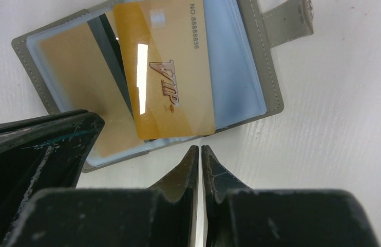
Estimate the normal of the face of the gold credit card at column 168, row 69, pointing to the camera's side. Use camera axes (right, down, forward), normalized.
[-0.11, 0.28, -0.96]

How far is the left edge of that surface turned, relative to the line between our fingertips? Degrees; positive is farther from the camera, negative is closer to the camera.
3

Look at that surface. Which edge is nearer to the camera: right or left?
Right

